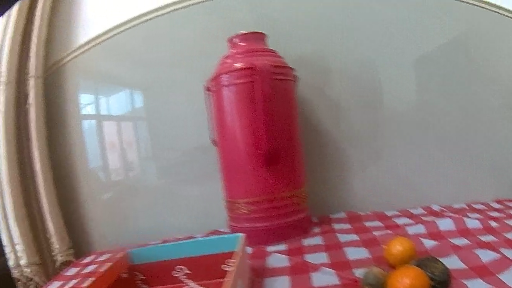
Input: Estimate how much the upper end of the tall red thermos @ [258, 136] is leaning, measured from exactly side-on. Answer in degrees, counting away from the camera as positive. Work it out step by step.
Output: Ends: upper [245, 31]; lower [274, 243]
Axis, lower to upper (right, down, forward): (-0.15, -0.99, -0.01)
Result: 1
